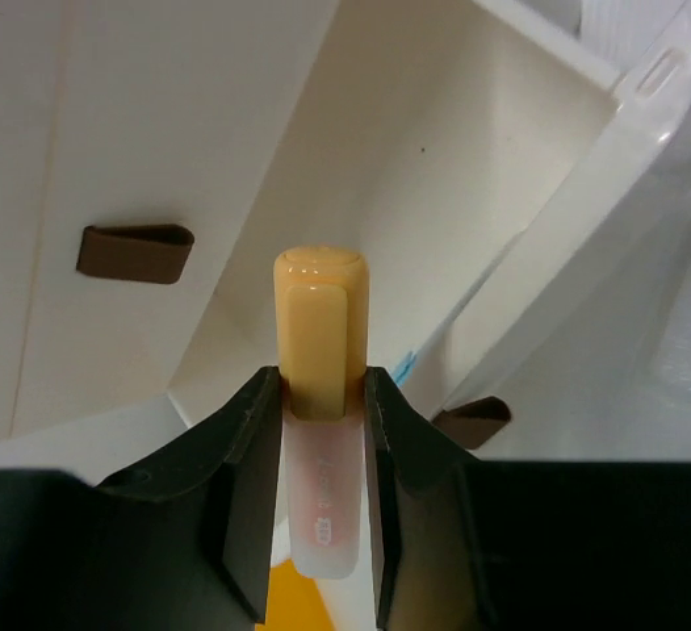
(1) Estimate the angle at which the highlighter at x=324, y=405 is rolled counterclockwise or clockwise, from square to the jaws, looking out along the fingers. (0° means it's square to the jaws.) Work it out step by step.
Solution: Ends: upper x=320, y=247; lower x=328, y=578
Axis, lower to upper (right, down, forward): [0.00, -0.88, -0.47]
Fingers: [0.00, -0.77, 0.64]
Result: 0°
